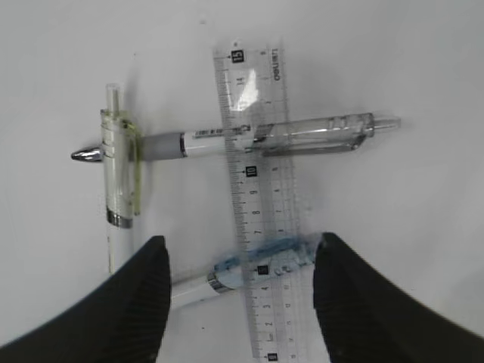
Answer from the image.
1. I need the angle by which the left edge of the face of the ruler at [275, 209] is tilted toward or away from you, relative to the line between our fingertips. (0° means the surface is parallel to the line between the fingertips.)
Away by 7 deg.
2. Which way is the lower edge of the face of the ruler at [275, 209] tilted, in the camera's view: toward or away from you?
Away.
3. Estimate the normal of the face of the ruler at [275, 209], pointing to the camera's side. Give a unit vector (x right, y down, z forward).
[-0.09, 0.30, -0.95]
